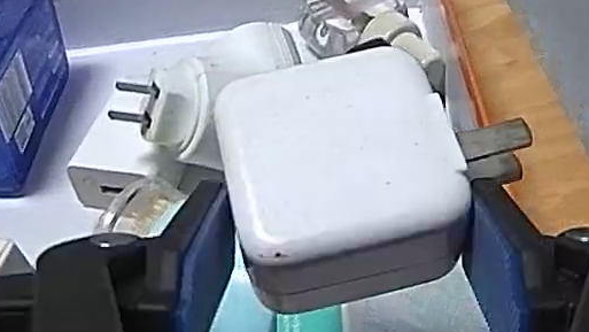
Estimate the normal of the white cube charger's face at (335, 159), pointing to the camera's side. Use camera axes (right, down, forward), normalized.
x=-0.09, y=-0.59, z=-0.80

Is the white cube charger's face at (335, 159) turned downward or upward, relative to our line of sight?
Upward

